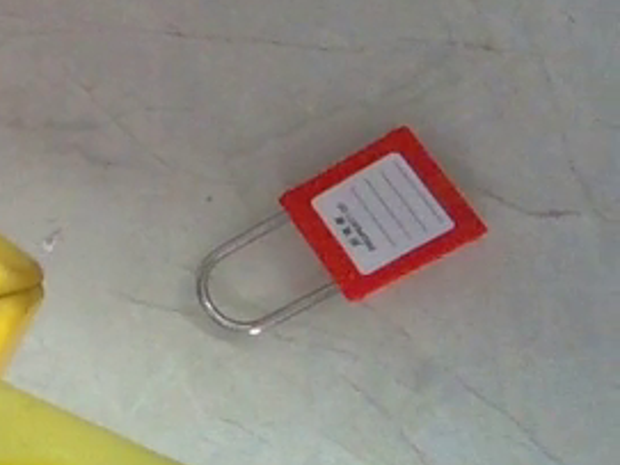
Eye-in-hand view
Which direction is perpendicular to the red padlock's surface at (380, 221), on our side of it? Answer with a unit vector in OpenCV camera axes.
x=-0.05, y=0.04, z=-1.00
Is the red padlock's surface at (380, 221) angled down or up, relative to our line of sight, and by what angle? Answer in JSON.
{"direction": "down", "degrees": 2}
